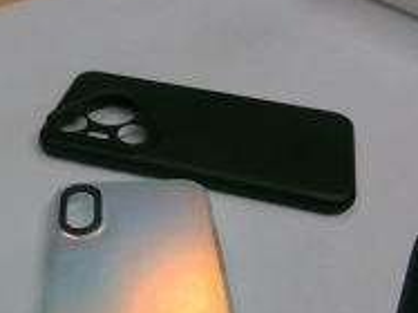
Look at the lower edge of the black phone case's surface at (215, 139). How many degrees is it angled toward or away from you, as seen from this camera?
toward me by 52°
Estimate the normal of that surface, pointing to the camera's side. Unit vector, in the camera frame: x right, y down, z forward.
(0.15, -0.75, -0.64)
